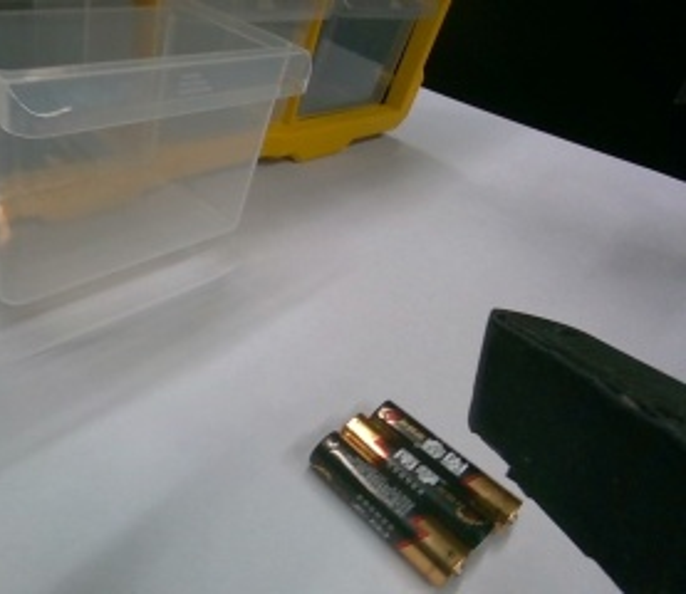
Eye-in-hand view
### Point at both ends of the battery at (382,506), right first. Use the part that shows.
(457,575) and (317,446)

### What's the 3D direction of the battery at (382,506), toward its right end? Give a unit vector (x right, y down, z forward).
[0.76, 0.57, -0.30]

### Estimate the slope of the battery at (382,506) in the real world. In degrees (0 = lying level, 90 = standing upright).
1°.

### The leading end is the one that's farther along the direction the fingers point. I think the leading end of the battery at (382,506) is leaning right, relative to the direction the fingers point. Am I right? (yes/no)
No.

